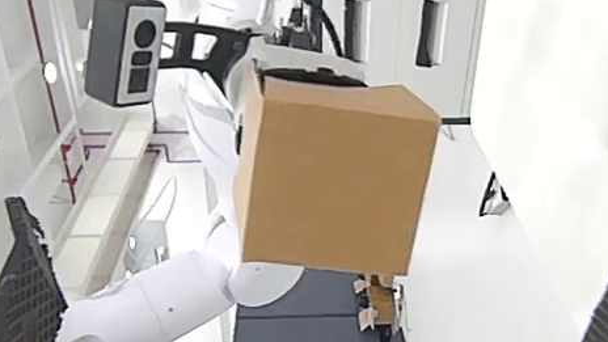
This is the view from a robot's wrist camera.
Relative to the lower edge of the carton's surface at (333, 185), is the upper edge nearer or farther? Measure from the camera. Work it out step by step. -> Normal (right, down, forward): x=0.11, y=0.39, z=-0.91
Result: nearer
